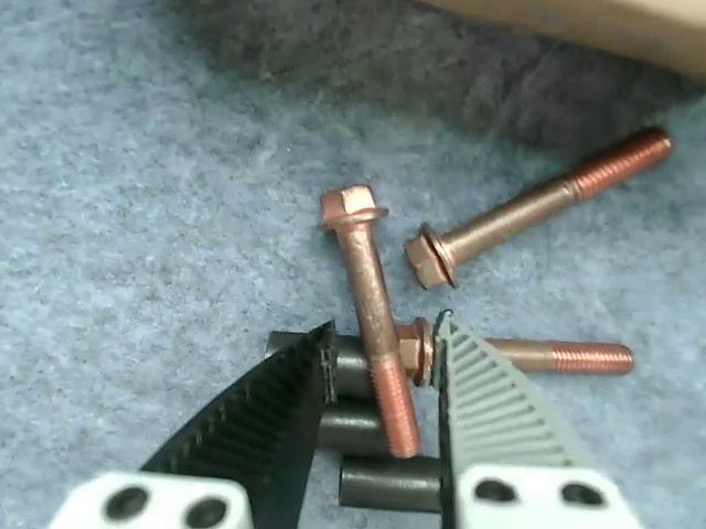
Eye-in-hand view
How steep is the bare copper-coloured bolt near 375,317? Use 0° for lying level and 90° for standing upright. 14°
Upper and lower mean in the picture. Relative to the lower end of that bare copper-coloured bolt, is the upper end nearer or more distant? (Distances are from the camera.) nearer
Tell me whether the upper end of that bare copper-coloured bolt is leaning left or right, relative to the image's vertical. left
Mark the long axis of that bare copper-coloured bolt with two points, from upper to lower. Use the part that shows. 345,187 and 407,457
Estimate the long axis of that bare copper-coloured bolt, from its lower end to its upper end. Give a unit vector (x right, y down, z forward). x=-0.22, y=-0.97, z=-0.08
